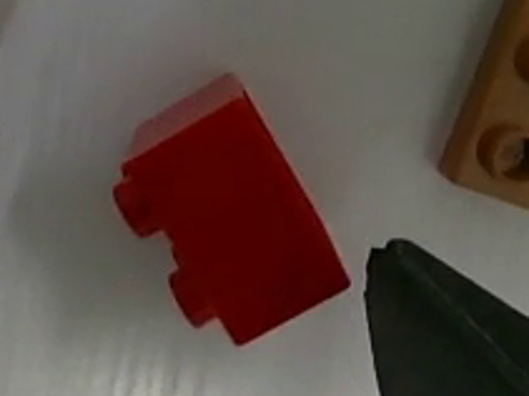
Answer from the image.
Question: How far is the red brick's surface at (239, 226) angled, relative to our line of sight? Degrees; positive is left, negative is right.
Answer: -3

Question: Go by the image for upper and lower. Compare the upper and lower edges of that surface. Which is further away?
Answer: The lower edge

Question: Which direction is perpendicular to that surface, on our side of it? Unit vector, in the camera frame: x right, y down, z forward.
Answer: (0.07, 0.22, -0.97)

